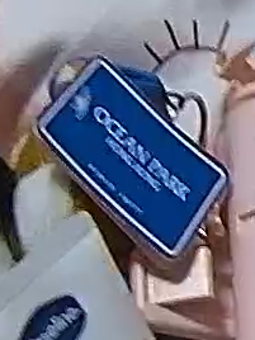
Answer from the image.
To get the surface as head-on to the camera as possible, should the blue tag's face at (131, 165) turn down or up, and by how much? Turn it 28 degrees down
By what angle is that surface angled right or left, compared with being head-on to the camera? 23 degrees right
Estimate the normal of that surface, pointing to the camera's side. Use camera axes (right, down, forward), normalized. (0.35, -0.43, -0.83)
